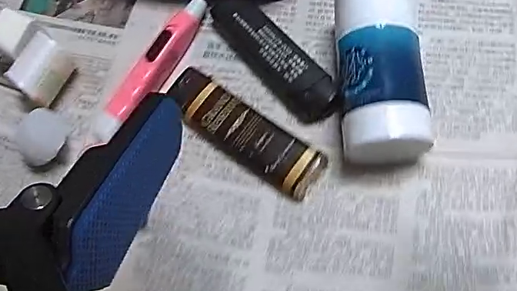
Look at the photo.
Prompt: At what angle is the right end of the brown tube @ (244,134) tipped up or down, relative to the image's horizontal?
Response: Down by 35°.

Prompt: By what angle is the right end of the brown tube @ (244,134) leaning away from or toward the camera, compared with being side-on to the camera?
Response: Toward the camera by 23°.

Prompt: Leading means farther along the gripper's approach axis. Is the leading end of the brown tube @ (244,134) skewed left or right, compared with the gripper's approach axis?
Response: Left.

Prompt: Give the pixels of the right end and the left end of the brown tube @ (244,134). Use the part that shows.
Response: (317,181) and (174,82)

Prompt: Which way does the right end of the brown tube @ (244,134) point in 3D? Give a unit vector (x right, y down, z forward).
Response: [0.78, 0.53, -0.35]

